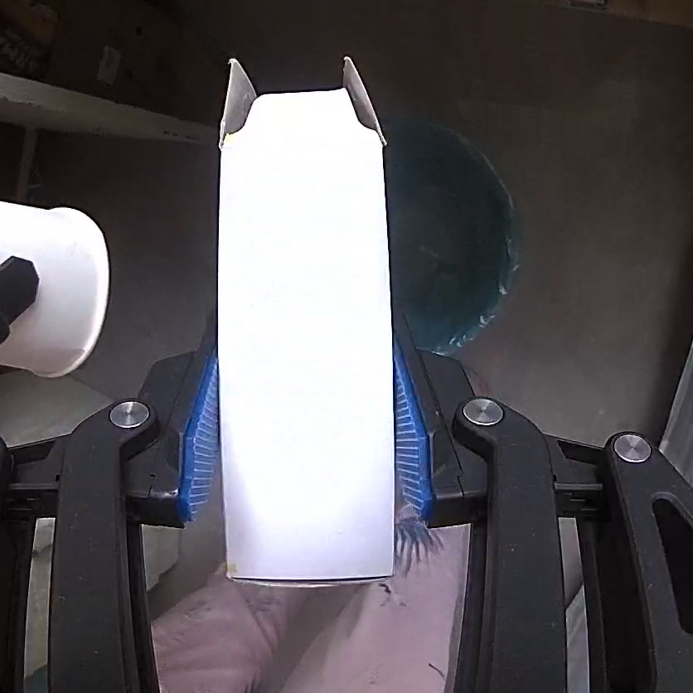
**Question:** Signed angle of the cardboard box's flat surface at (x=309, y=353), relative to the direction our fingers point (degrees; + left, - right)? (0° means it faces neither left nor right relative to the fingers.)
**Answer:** 5

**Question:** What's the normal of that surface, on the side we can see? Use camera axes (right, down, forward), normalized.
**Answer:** x=0.01, y=-0.02, z=-1.00

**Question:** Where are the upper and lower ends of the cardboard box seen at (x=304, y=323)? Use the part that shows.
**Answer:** (x=301, y=59) and (x=307, y=584)

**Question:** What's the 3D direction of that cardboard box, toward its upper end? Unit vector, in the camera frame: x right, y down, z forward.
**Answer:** x=-0.03, y=-1.00, z=0.02

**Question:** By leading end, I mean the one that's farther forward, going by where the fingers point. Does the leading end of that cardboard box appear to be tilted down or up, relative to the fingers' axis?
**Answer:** up

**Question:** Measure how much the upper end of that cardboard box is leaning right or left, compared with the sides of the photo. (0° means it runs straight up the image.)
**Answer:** 1° left

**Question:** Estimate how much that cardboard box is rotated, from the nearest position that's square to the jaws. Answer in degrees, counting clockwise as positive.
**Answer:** -1

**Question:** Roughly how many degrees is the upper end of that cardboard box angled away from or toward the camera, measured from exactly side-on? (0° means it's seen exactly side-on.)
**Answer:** 5° away

